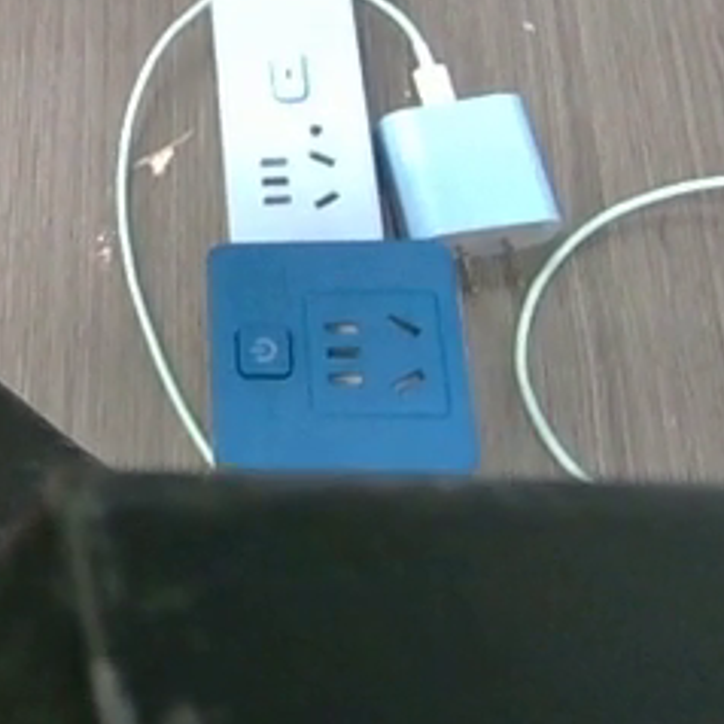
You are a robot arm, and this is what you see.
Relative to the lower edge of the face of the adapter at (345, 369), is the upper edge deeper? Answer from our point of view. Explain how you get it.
Normal (right, down, forward): (0.08, -0.25, -0.96)
Result: yes
